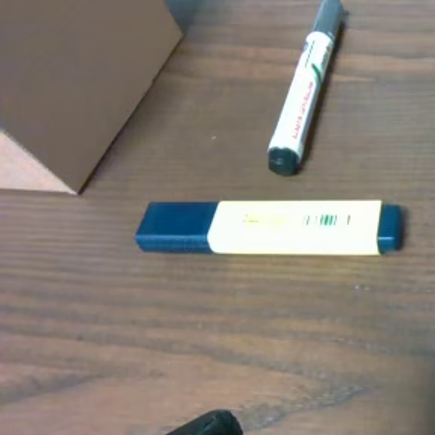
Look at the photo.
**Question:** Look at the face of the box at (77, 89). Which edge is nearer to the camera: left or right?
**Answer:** The left edge

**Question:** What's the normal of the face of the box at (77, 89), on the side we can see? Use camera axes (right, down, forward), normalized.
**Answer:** [0.84, 0.05, -0.54]

